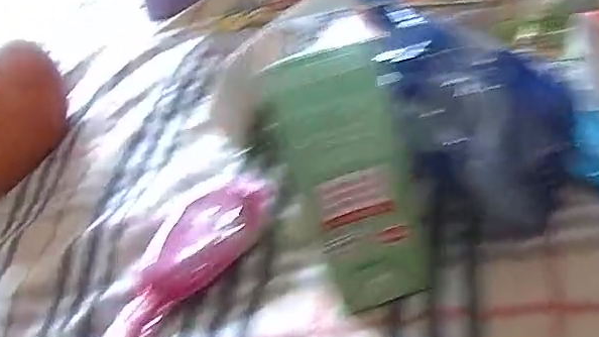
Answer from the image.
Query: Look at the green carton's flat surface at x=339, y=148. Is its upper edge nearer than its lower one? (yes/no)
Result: Yes.
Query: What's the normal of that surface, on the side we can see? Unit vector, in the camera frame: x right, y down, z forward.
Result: (0.07, 0.46, -0.89)
